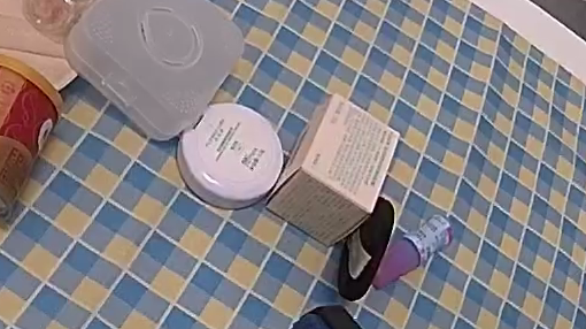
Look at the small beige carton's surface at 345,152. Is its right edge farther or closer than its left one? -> Farther
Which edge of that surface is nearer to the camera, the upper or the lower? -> Lower
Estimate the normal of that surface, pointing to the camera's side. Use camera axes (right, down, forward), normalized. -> x=0.36, y=-0.43, z=-0.83
